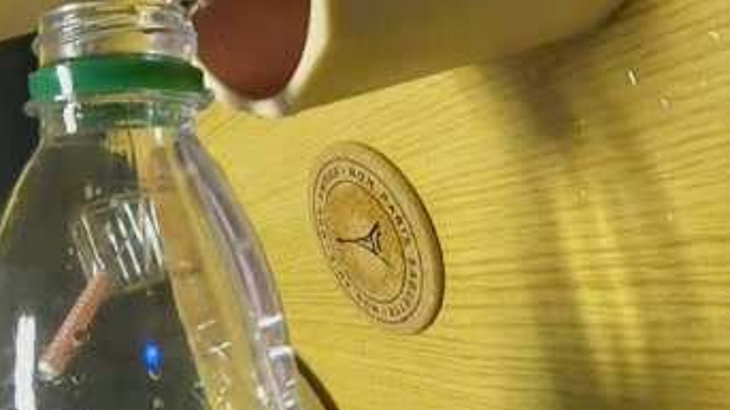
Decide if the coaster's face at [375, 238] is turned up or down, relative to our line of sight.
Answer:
down
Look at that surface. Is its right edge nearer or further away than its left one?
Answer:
nearer
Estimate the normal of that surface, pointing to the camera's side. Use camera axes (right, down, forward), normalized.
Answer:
x=-0.83, y=0.23, z=-0.50
